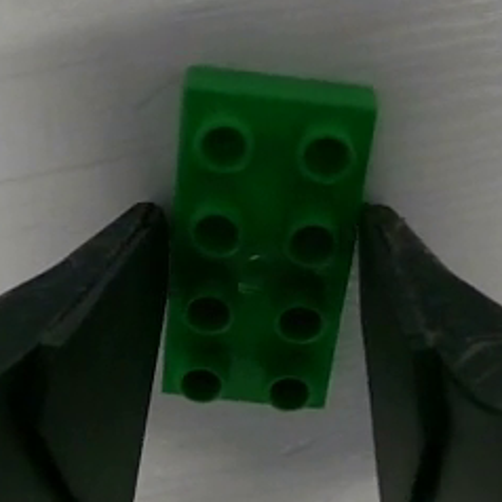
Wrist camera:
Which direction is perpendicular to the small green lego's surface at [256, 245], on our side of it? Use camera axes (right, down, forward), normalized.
(-0.06, 0.53, -0.84)
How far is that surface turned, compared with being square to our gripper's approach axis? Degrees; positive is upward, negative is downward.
27
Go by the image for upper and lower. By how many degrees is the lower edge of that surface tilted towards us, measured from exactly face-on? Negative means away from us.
-32
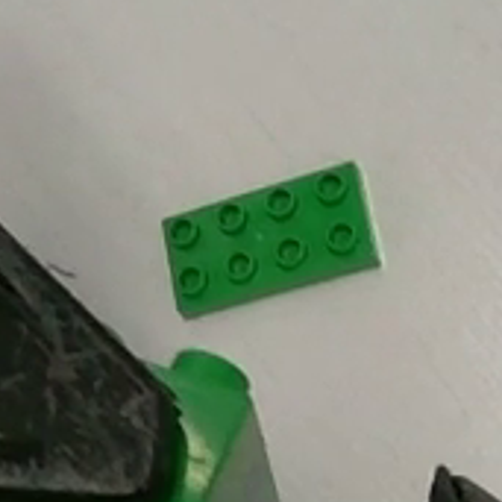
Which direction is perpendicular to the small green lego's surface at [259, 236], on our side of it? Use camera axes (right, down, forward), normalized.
(-0.32, -0.25, -0.91)
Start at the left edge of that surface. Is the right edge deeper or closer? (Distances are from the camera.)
closer
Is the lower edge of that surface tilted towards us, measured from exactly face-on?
yes
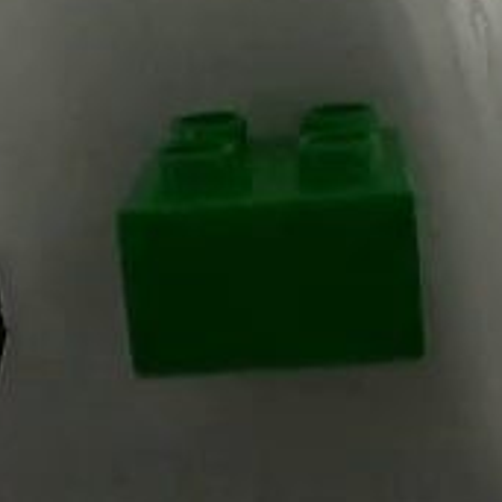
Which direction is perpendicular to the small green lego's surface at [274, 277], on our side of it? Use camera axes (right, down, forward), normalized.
(-0.07, 0.32, -0.94)
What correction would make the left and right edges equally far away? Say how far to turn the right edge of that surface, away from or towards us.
turn it 3 degrees away from us
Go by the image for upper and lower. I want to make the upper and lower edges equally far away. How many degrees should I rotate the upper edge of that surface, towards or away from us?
turn it 20 degrees away from us
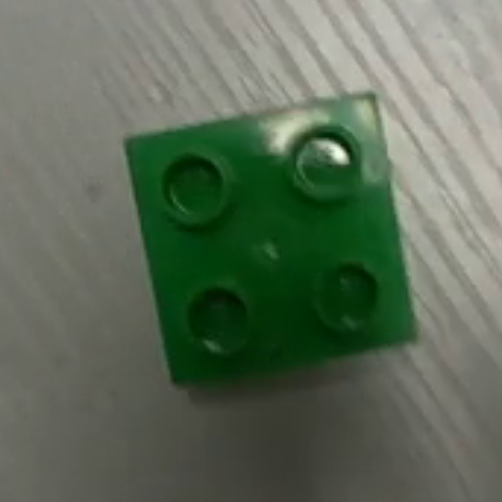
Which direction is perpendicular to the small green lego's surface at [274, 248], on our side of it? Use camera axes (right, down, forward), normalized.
(0.01, -0.04, -1.00)
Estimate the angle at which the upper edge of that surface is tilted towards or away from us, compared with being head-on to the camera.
3 degrees away from us
